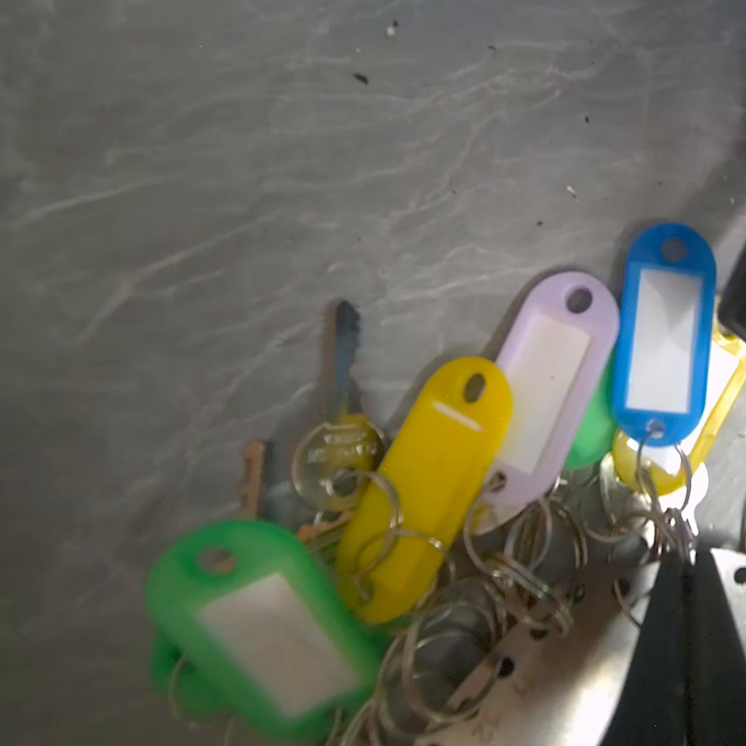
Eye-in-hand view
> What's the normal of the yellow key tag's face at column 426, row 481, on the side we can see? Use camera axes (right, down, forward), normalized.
x=-0.53, y=-0.20, z=-0.82
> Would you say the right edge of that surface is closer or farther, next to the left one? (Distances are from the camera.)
Closer
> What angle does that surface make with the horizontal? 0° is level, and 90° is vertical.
20°
